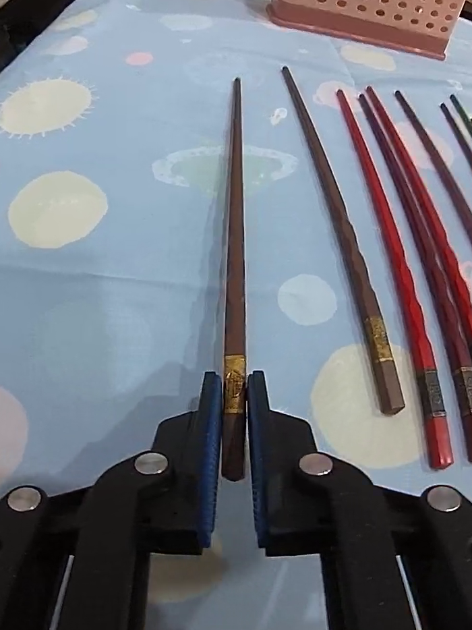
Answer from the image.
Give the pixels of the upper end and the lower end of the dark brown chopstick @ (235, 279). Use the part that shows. (236, 77) and (233, 480)
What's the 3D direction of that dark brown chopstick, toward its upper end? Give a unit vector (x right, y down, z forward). [0.00, -0.84, 0.55]
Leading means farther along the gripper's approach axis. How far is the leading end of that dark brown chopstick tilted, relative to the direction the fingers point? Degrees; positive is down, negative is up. -36
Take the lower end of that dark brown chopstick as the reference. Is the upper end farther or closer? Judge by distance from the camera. Farther.
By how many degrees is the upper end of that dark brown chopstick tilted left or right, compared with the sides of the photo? 0 degrees.
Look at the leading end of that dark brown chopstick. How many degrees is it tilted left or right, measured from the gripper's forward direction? Right by 1 degree.
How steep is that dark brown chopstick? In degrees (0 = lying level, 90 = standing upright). 5 degrees.
